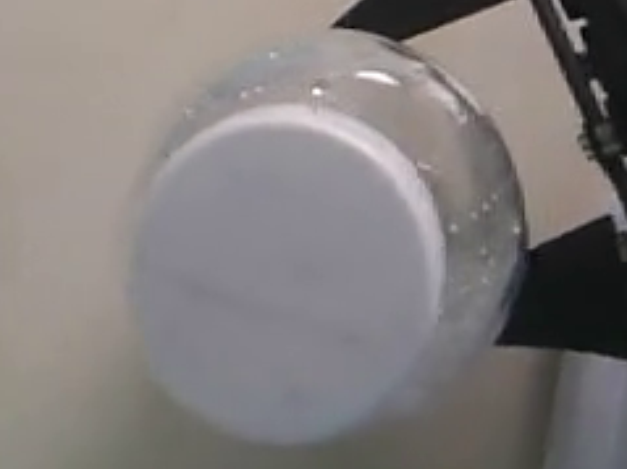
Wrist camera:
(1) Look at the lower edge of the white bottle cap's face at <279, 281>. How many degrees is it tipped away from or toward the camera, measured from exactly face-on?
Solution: Away from the camera by 7 deg.
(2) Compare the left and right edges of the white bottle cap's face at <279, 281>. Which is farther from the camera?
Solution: The left edge.
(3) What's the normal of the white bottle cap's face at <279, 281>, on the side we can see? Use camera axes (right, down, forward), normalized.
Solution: (-0.17, 0.09, -0.98)
